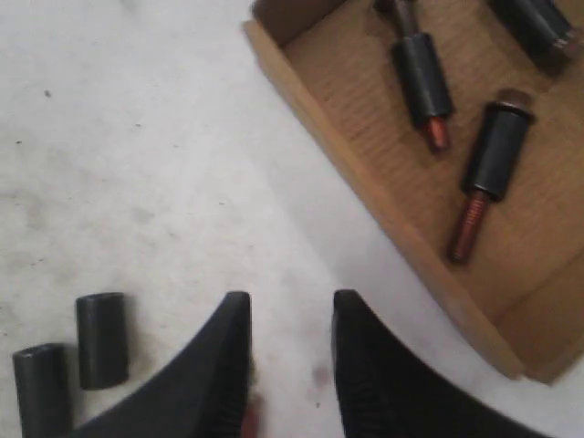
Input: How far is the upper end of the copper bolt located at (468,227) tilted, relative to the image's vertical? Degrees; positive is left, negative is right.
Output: -22
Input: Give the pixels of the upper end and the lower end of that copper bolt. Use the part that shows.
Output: (483,191) and (454,262)
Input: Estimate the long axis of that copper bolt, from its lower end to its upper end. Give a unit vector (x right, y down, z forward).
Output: (0.37, -0.93, -0.05)
